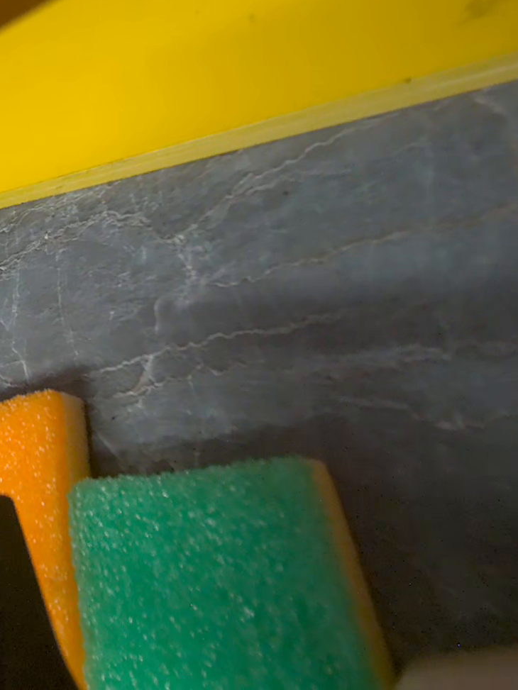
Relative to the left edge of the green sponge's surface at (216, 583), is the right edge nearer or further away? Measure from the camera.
Nearer
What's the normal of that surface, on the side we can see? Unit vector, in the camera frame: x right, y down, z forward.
(-0.26, -0.24, -0.94)
